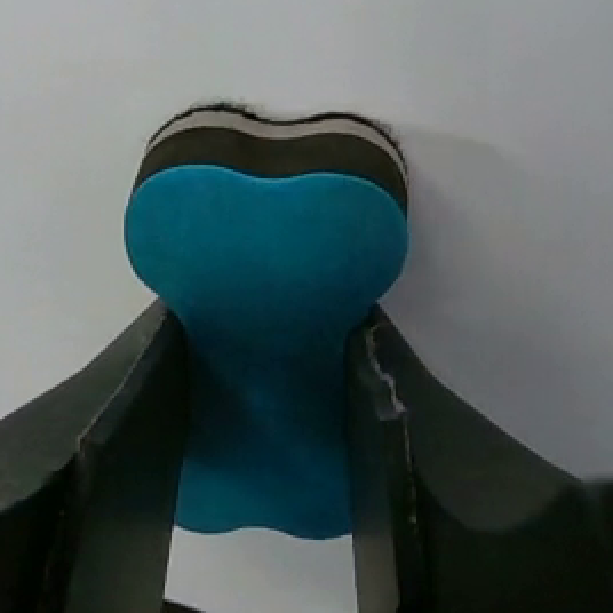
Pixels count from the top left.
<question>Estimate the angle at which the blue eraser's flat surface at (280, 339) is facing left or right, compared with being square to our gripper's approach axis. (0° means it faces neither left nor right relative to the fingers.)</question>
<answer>4° left</answer>
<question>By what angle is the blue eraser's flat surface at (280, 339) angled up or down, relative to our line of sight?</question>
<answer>37° down</answer>
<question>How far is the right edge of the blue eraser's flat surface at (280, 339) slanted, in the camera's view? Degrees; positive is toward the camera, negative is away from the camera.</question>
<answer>7</answer>
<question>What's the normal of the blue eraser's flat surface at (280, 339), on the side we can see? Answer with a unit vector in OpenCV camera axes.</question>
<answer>x=-0.07, y=0.57, z=-0.82</answer>
